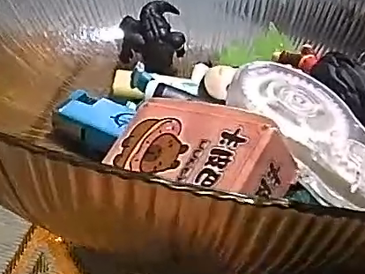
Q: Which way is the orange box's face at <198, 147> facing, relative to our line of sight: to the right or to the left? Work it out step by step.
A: Normal (right, down, forward): (-0.38, -0.68, -0.63)
Result: left
